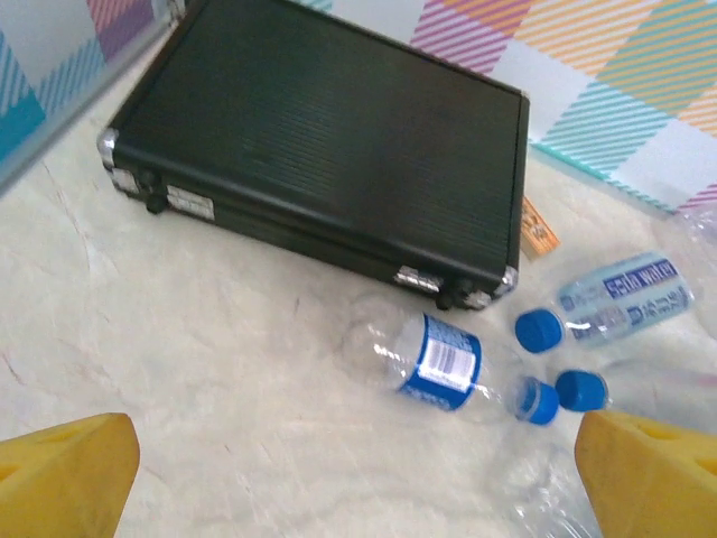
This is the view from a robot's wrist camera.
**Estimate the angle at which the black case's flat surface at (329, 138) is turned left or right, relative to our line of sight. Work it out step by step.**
Normal (right, down, forward): x=0.24, y=-0.41, z=-0.88
Result: Right by 14°

